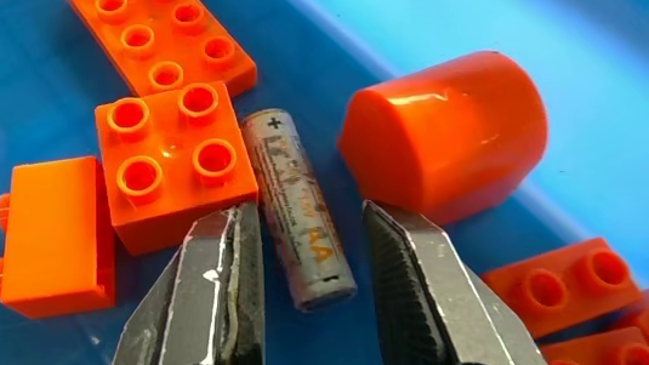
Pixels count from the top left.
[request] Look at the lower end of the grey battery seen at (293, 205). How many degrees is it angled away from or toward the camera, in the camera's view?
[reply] toward by 18 deg
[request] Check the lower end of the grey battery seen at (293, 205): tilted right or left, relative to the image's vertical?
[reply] right
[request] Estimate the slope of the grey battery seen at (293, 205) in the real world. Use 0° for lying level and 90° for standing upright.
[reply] 5 deg
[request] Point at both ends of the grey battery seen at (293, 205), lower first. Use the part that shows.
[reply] (326, 304) and (261, 110)
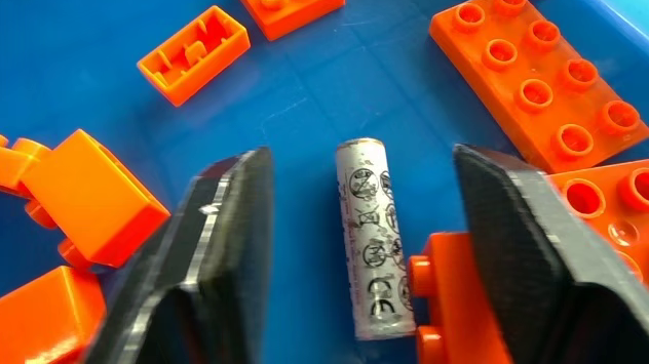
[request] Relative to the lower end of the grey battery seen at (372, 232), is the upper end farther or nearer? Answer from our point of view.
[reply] farther
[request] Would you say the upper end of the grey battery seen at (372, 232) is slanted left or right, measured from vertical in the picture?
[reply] left
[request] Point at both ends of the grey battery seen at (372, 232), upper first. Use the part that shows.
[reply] (357, 139) and (390, 338)
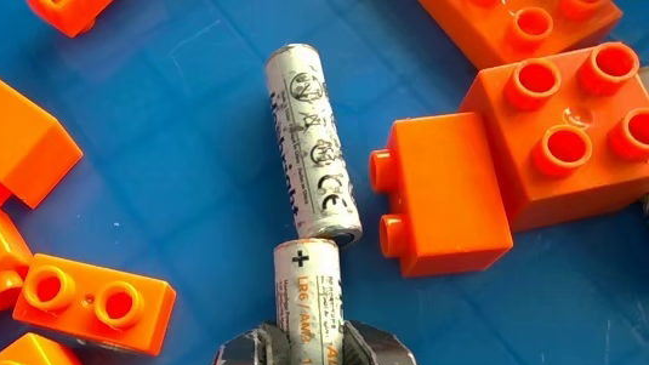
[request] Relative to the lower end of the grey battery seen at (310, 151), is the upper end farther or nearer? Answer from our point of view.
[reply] farther
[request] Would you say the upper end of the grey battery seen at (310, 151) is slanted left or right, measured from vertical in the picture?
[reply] left
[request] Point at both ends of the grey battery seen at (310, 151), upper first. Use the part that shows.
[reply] (286, 45) and (332, 248)
